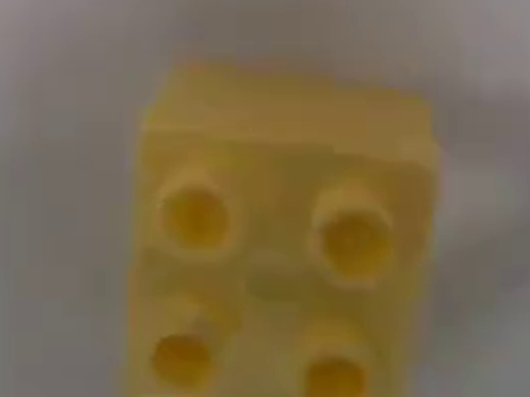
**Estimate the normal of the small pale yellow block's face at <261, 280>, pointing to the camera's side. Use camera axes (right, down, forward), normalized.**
x=-0.07, y=0.45, z=-0.89

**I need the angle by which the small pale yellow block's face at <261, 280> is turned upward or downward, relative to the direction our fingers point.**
upward by 19°

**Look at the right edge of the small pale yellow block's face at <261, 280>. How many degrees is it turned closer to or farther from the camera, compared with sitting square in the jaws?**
closer to the camera by 5°

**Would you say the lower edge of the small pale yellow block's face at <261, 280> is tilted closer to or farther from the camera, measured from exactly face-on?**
farther from the camera

